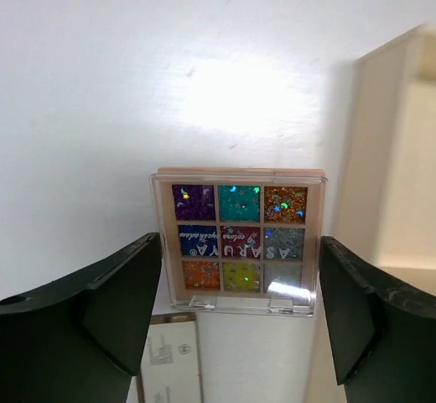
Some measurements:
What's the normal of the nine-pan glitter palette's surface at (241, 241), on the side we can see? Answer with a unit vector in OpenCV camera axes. x=-0.17, y=0.43, z=-0.89
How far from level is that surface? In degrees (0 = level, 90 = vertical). 19 degrees
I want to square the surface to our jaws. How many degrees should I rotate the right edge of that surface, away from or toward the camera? Turn it away from the camera by 4 degrees
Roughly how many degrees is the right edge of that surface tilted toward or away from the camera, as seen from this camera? Toward by 7 degrees
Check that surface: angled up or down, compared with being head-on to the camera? Down
